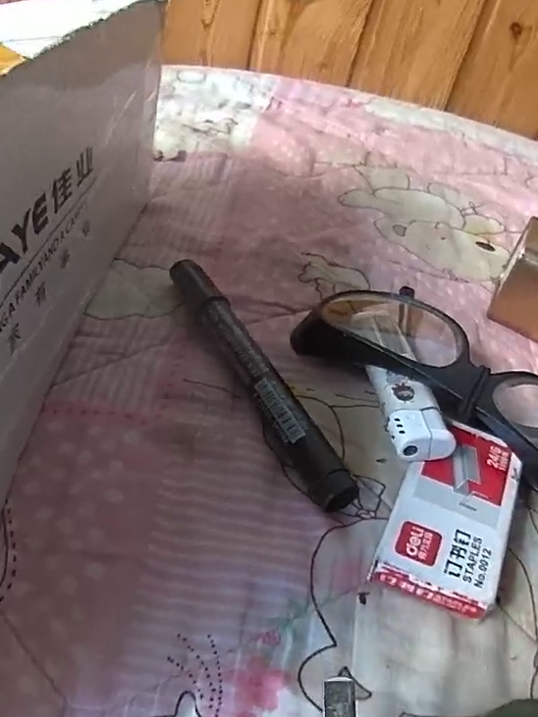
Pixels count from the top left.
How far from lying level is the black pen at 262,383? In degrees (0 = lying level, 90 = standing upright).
0°
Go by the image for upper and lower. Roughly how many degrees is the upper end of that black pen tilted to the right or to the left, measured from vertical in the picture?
to the left by 34°
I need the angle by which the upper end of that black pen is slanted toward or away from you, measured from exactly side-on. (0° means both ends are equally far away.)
away from me by 39°
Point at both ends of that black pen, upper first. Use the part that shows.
178,260 and 344,508
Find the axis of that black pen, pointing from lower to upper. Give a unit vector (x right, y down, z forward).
x=-0.45, y=-0.65, z=0.62
